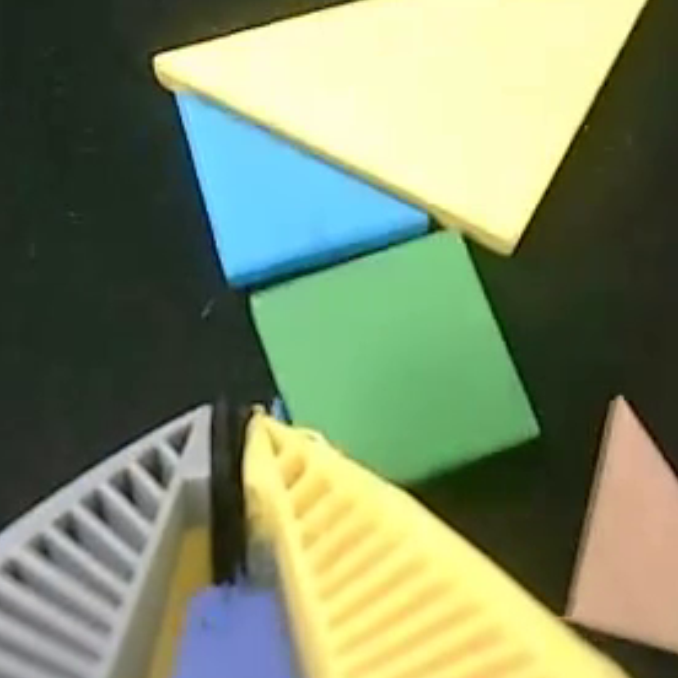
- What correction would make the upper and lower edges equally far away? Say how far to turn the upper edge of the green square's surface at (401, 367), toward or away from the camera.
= turn it 12° toward the camera
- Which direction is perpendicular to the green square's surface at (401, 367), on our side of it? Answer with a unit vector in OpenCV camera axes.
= x=0.04, y=-0.22, z=-0.97
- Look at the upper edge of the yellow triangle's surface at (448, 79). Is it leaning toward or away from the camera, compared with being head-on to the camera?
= away
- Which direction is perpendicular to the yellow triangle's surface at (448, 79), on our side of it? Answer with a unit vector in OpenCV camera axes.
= x=0.02, y=-0.24, z=-0.97
